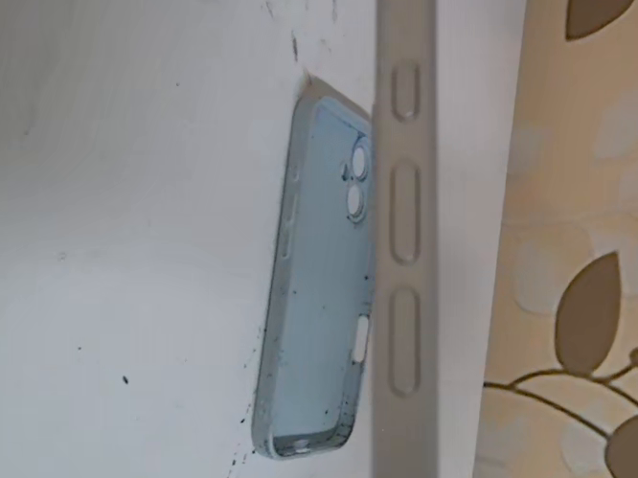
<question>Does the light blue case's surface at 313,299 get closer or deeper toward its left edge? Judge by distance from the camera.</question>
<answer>Closer.</answer>
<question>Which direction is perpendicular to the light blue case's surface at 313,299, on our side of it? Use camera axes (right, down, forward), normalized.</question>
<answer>x=0.83, y=0.08, z=-0.55</answer>
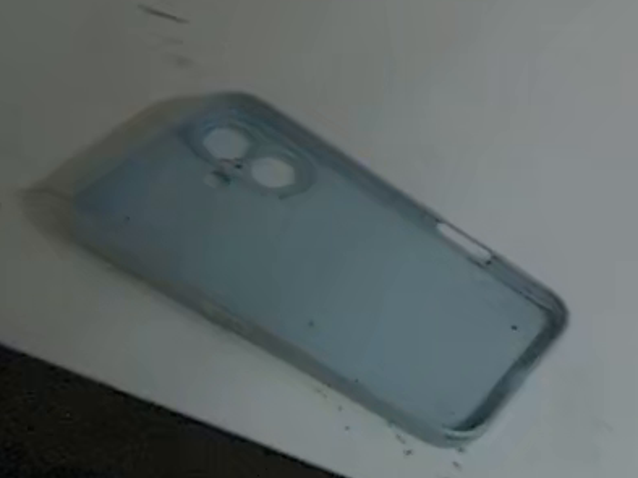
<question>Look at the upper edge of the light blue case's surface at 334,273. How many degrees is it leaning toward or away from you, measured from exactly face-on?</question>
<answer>Away from me by 34 deg.</answer>
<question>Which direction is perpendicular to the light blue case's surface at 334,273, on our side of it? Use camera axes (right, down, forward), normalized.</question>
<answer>x=0.27, y=-0.55, z=-0.79</answer>
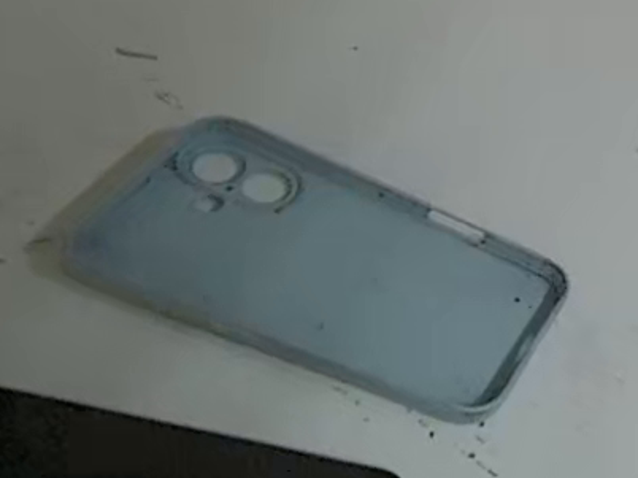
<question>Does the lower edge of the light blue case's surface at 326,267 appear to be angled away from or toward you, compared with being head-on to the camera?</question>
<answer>Toward me.</answer>
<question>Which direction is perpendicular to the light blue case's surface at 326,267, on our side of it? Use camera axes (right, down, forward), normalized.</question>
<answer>x=0.15, y=-0.58, z=-0.80</answer>
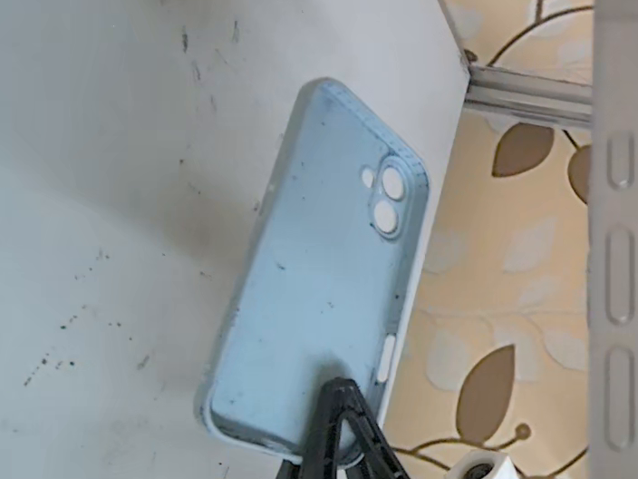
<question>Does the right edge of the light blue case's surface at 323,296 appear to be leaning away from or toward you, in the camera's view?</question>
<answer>Away from me.</answer>
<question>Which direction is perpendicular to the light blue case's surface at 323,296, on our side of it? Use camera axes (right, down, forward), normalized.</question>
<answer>x=0.63, y=-0.24, z=-0.74</answer>
